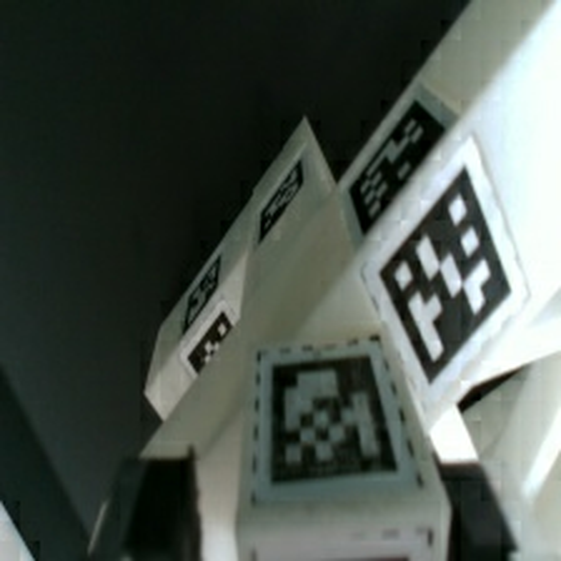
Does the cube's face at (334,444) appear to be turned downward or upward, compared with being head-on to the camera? up
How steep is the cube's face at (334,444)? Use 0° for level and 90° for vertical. 89 deg
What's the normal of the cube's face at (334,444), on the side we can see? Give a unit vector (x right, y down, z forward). (-0.01, -0.92, -0.39)
